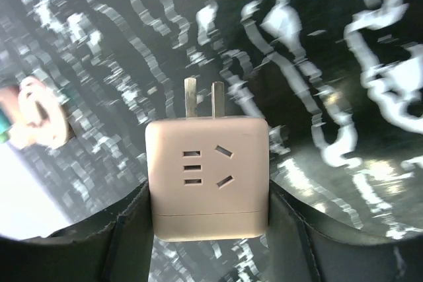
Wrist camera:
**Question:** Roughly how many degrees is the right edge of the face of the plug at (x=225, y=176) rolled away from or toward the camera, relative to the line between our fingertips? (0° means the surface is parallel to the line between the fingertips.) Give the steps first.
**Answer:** Normal (right, down, forward): [-0.02, 0.10, -0.99]
Line between the fingertips: [1.00, -0.01, -0.01]
Result: 1 deg toward the camera

